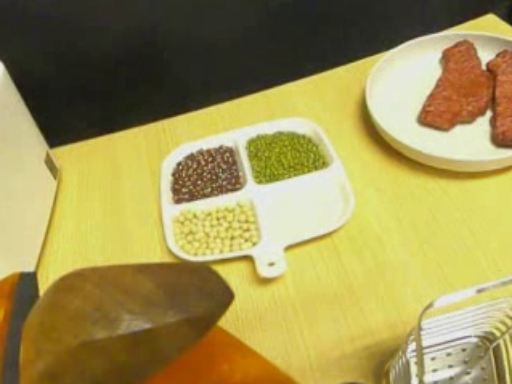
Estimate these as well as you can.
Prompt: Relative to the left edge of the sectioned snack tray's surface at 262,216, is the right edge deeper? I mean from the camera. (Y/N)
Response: N

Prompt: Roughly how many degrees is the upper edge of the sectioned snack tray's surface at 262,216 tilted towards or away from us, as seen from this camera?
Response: away by 38°

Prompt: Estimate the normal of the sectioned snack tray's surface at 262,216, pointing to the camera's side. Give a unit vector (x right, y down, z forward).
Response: (-0.13, -0.65, -0.75)

